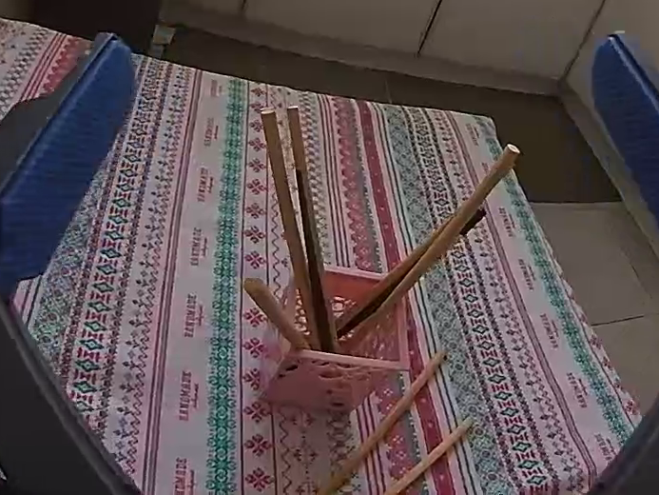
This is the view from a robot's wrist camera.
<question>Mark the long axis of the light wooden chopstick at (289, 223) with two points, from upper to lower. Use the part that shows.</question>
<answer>(268, 108) and (315, 336)</answer>
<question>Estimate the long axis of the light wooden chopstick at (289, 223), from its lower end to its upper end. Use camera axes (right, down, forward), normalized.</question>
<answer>x=-0.15, y=-0.87, z=-0.46</answer>
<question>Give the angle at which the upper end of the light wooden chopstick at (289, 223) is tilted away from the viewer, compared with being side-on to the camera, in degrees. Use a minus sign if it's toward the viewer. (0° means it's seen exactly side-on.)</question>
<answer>-26</answer>
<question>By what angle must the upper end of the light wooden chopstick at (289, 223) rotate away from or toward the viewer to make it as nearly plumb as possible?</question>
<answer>turn it 21° toward the viewer</answer>
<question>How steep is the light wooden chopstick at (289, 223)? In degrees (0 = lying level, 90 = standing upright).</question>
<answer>54°</answer>
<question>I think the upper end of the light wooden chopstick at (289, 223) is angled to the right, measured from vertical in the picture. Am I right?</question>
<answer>no</answer>
